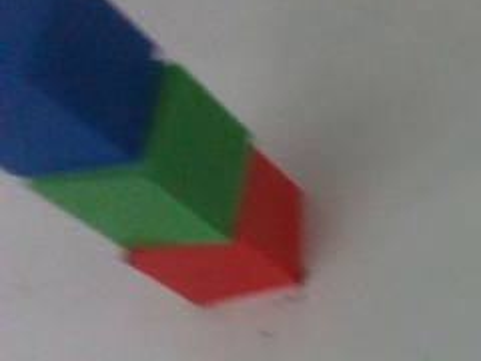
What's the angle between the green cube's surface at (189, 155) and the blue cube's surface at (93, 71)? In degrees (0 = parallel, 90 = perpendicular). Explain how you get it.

Normal (right, down, forward): [0.82, -0.15, -0.55]
Other normal: [0.82, -0.17, -0.55]
Result: 1 degree

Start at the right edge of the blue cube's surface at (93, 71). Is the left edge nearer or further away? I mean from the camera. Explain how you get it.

Normal (right, down, forward): [0.82, -0.17, -0.55]
Result: nearer

